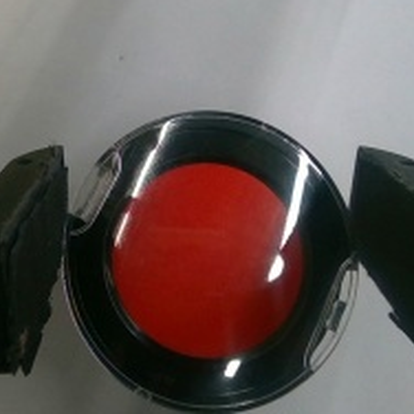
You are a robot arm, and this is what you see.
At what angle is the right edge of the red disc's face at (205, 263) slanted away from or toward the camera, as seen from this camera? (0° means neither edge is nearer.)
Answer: Away from the camera by 5°.
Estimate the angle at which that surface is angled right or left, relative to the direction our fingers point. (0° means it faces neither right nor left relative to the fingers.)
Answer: Right by 1°.
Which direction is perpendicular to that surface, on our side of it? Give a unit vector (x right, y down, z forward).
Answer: (0.09, -0.19, -0.98)
